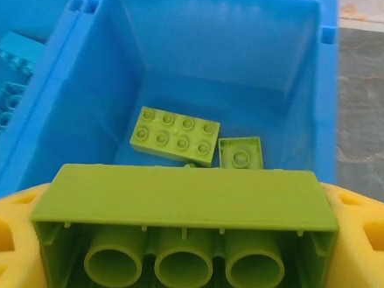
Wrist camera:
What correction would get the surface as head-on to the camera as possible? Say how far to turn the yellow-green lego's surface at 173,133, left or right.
turn it 7 degrees right

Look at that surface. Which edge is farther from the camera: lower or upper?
the upper edge

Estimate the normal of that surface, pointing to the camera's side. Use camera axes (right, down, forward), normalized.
x=-0.07, y=-0.29, z=-0.95

